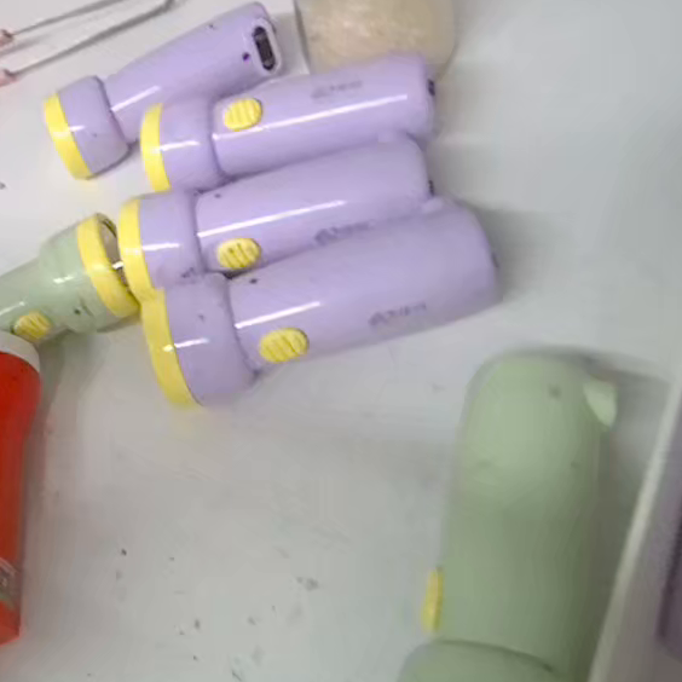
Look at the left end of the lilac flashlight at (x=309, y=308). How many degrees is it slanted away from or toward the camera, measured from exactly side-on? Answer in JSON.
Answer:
{"direction": "toward", "degrees": 3}
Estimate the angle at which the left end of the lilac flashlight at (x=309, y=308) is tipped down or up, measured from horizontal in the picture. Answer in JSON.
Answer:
{"direction": "down", "degrees": 18}
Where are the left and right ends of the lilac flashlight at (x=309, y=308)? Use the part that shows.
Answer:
(x=151, y=360) and (x=490, y=248)
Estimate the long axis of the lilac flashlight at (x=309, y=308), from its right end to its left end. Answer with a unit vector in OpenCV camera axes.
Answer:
(-0.95, 0.30, -0.06)
